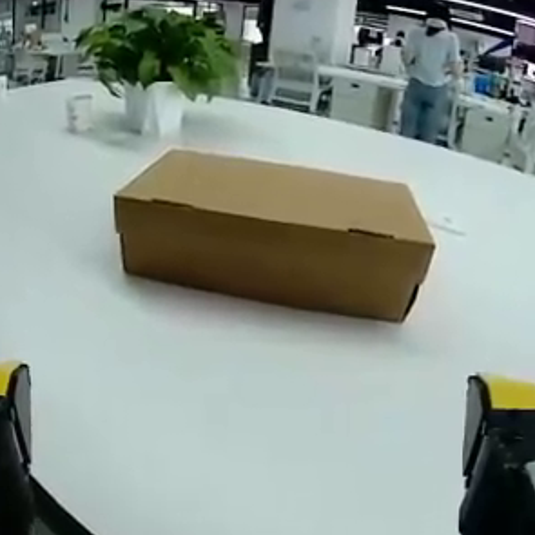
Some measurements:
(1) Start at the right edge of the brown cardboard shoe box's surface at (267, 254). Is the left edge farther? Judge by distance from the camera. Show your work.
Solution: Normal (right, down, forward): x=-0.16, y=0.55, z=-0.82
Result: yes
